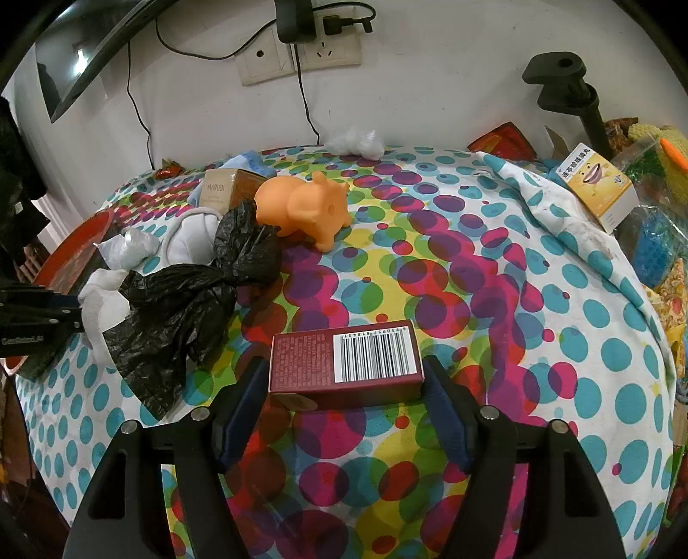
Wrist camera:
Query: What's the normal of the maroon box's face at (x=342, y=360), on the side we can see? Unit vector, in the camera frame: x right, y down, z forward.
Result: x=-0.13, y=-0.61, z=-0.78
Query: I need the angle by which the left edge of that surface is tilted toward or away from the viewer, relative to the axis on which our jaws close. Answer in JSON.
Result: {"direction": "away", "degrees": 8}
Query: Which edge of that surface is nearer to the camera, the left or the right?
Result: Right
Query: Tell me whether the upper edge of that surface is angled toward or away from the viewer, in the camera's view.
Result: Away
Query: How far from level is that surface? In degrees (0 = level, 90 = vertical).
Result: 4 degrees
